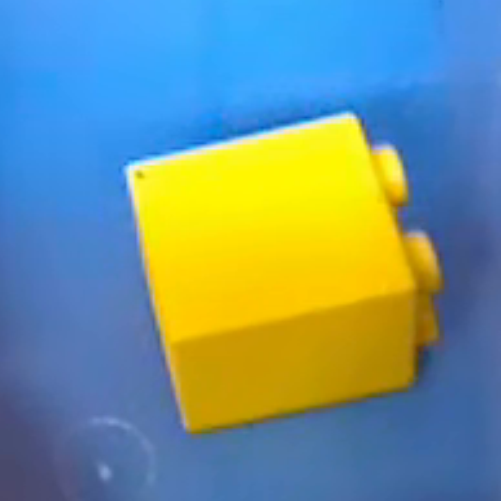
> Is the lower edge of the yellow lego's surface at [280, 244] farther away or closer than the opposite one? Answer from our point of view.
closer
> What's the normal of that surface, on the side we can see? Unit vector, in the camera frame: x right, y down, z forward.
[-0.03, -0.45, -0.89]
